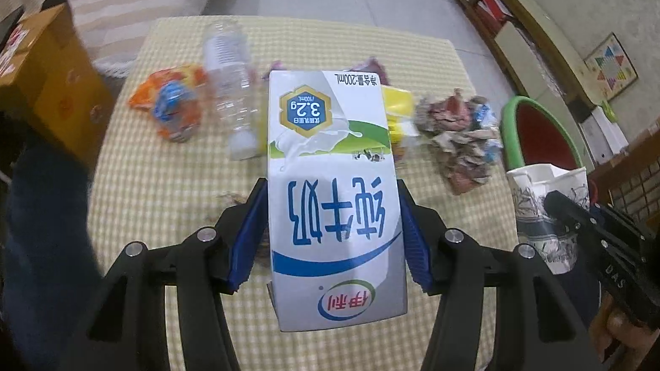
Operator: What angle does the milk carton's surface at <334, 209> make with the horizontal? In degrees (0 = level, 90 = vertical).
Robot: 11°
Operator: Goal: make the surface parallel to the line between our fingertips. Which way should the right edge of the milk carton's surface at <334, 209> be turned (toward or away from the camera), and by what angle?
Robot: turn it toward the camera by 7°
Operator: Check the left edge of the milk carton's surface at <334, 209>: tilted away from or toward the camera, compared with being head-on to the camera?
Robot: toward
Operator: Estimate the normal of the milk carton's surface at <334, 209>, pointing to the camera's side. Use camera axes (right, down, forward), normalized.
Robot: x=0.13, y=-0.14, z=-0.98
